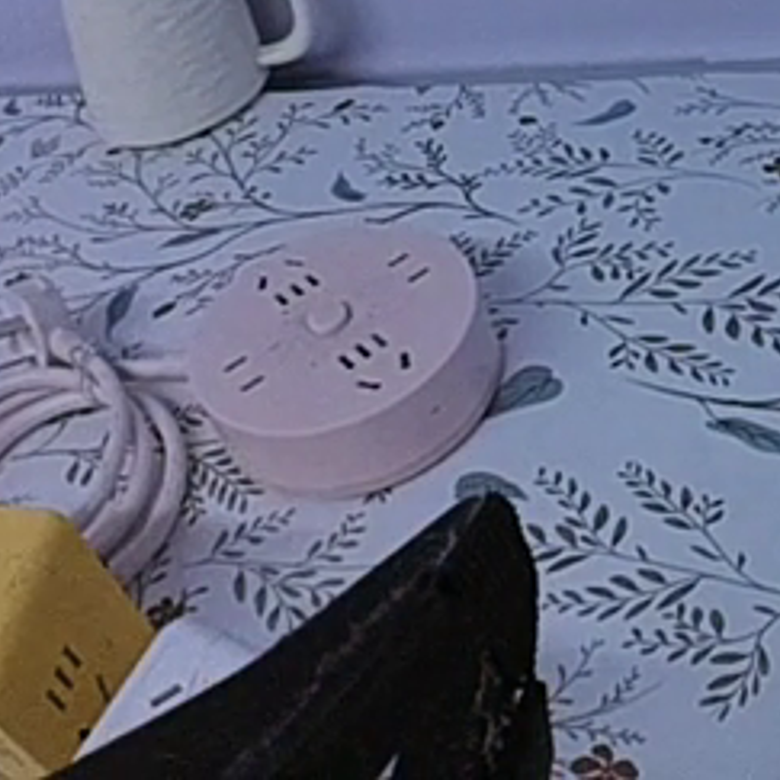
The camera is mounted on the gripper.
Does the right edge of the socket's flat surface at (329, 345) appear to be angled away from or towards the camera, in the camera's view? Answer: Towards
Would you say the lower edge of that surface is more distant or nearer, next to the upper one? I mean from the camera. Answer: Nearer
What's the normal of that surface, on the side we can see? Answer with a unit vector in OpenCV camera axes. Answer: (-0.31, -0.70, -0.64)
